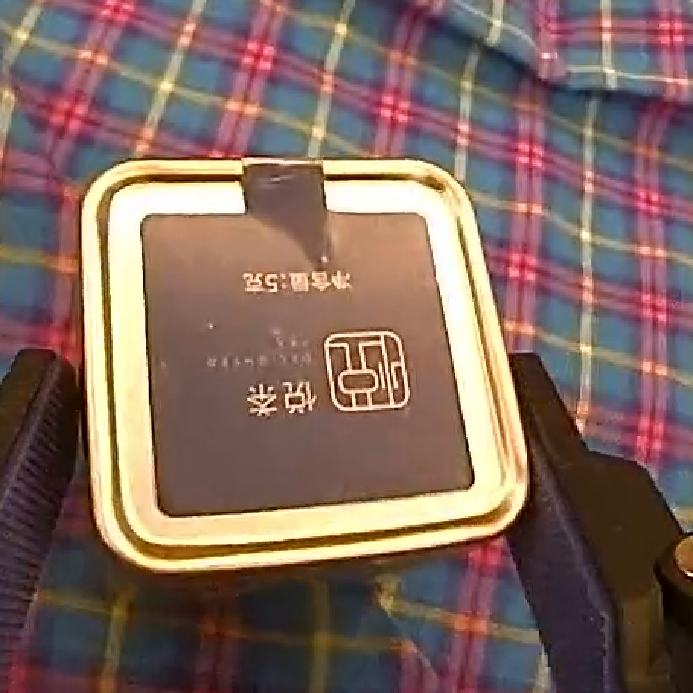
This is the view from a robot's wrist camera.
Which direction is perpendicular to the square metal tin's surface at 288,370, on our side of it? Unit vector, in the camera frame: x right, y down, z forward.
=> [0.17, -0.34, -0.92]
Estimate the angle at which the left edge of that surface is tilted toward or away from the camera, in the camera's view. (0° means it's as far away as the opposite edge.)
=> 7 deg toward the camera
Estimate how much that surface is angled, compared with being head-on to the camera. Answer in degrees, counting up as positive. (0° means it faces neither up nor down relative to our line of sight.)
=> 19
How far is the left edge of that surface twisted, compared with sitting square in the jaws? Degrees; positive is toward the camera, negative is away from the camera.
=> 5
